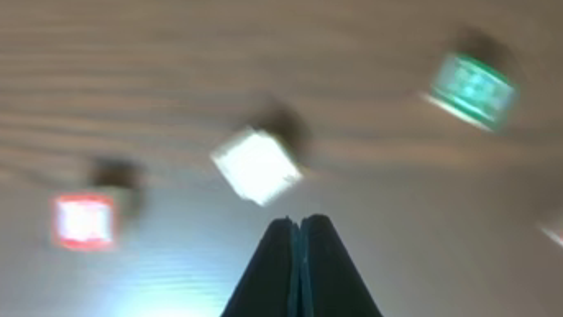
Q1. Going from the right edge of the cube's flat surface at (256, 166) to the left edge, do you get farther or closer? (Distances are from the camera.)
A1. farther

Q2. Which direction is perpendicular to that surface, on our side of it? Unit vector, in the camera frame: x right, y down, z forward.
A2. (-0.10, 0.11, -0.99)

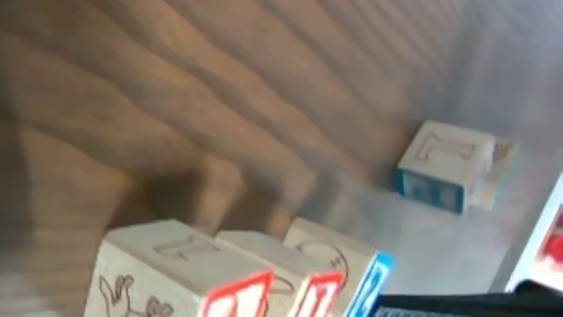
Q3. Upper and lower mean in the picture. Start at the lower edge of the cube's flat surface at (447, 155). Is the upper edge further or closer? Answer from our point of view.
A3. further

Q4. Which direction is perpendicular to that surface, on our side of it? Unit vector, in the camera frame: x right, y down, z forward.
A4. (-0.27, -0.53, -0.80)

